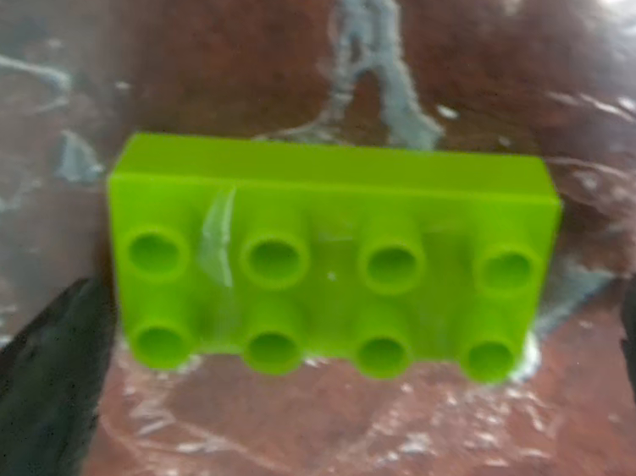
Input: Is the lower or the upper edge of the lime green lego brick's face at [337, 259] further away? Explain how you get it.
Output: Normal (right, down, forward): [-0.04, 0.64, -0.77]
Result: The lower edge.
